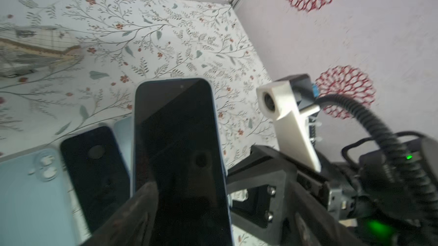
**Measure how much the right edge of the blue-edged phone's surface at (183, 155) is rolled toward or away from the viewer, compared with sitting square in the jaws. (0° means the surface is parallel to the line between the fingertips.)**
3° away.

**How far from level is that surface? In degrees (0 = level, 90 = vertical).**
31°.

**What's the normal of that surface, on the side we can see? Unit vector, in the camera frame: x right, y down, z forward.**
[0.02, -0.17, -0.98]

